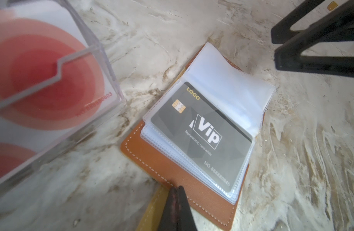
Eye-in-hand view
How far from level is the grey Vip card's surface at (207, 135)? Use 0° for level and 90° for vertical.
3°
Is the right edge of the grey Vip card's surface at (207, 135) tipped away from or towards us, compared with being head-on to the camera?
away
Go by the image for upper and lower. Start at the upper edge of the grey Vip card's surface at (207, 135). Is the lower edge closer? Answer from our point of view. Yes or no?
yes
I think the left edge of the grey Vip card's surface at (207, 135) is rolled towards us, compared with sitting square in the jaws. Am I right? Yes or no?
yes
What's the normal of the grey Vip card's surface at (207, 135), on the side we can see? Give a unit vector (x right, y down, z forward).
(0.25, -0.37, -0.89)
